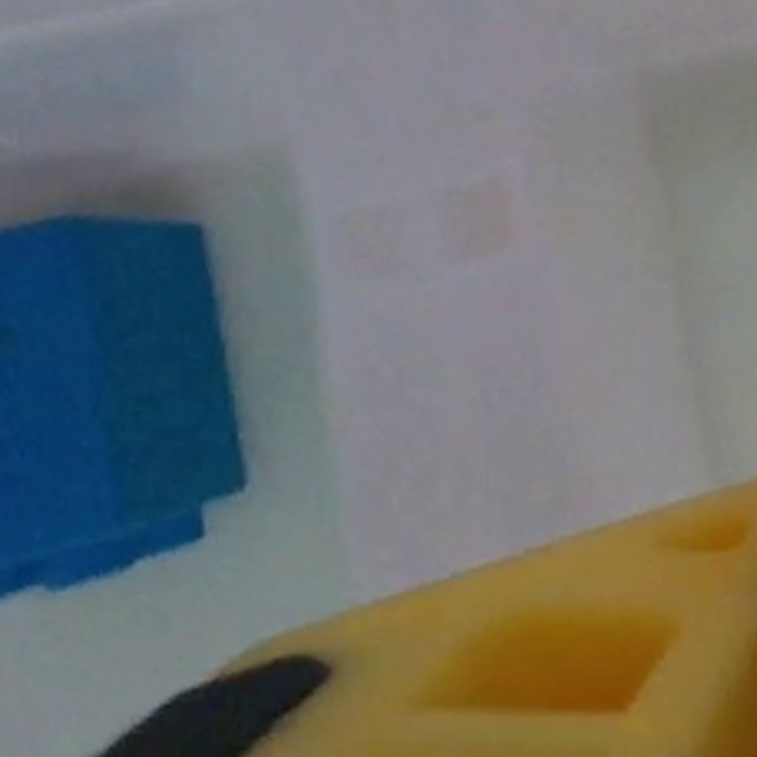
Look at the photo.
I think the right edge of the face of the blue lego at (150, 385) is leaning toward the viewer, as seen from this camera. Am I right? No
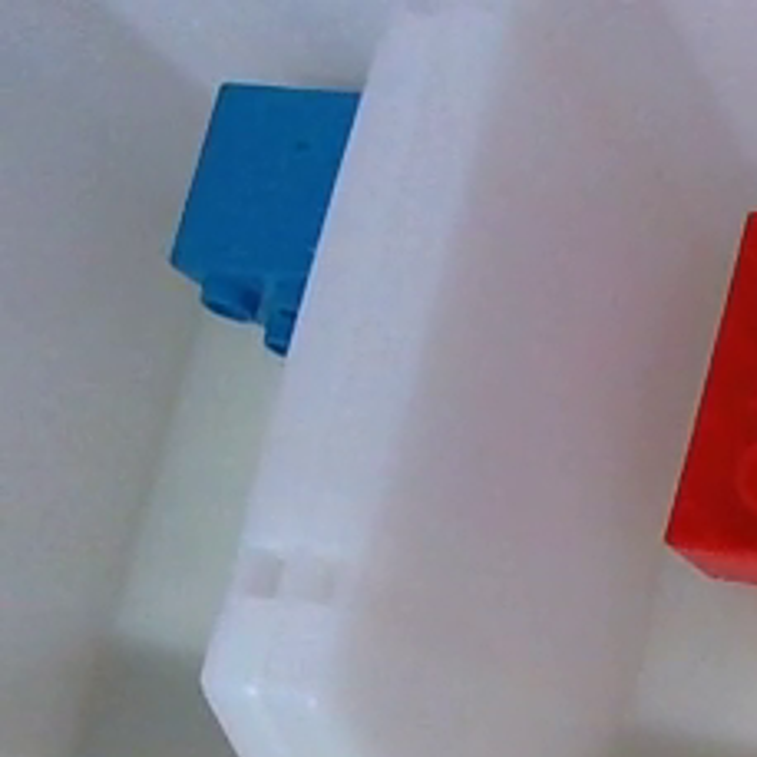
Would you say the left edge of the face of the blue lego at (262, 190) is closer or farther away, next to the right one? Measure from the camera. Farther away
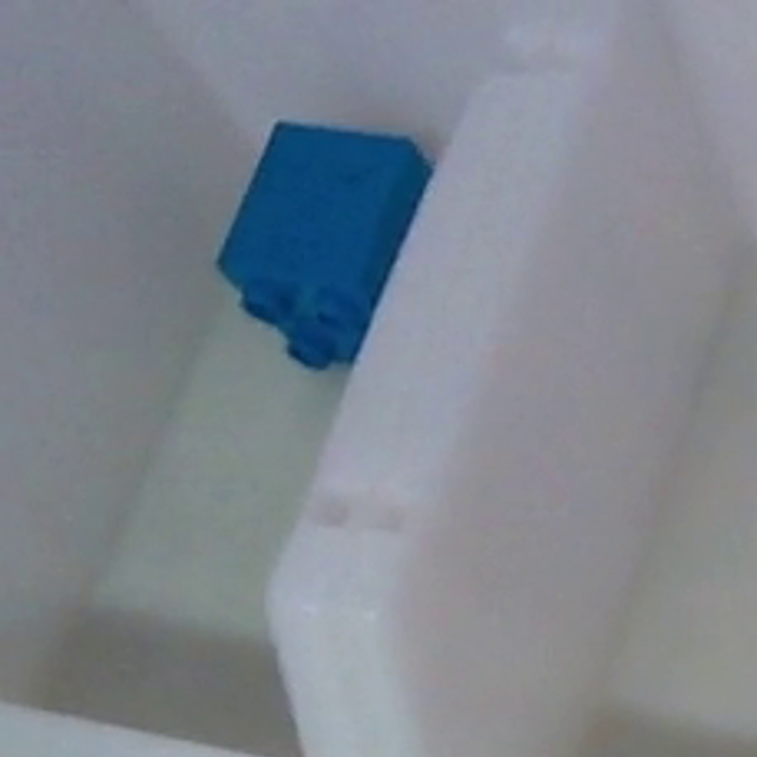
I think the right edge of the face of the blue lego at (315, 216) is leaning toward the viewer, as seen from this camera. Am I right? Yes
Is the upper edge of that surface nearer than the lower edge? No
